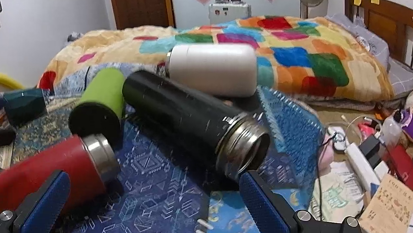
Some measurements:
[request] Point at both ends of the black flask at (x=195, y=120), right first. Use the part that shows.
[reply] (x=263, y=161) and (x=126, y=79)
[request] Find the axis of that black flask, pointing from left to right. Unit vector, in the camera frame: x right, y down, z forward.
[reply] x=0.71, y=0.39, z=-0.59
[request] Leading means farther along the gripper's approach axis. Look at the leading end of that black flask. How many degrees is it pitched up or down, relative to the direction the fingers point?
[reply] Up by 12°
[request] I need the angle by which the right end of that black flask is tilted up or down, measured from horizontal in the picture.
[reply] Down by 31°
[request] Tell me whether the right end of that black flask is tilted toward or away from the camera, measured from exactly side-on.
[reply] Toward the camera
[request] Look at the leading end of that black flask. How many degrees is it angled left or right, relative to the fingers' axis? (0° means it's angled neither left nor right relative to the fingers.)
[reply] Left by 33°
